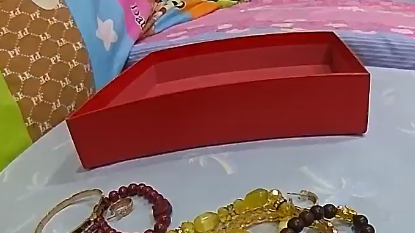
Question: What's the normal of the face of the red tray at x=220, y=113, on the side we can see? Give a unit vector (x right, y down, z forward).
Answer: (-0.15, 0.38, -0.91)

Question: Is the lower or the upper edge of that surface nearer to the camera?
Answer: The upper edge.

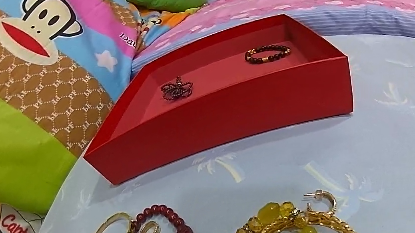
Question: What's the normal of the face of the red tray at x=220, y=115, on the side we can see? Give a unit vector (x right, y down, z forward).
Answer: (-0.04, 0.54, -0.84)

